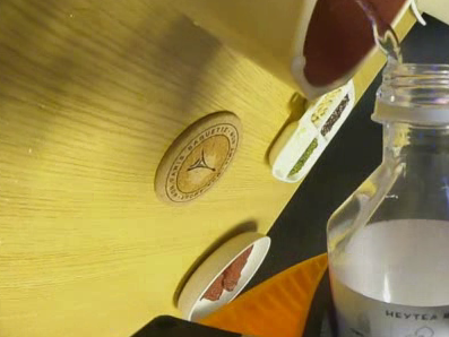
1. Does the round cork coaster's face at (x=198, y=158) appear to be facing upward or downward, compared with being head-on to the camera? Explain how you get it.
Normal (right, down, forward): x=0.77, y=0.45, z=-0.45
Result: Down
